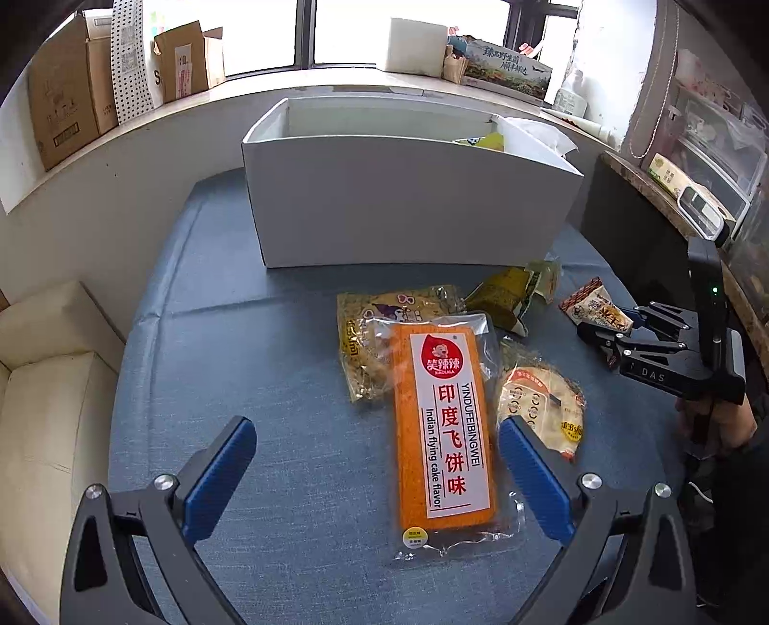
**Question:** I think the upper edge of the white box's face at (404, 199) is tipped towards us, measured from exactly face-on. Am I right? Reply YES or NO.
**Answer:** YES

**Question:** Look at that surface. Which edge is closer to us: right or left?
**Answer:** The left edge

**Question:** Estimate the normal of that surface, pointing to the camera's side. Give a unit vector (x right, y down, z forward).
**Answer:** x=0.13, y=0.78, z=-0.62

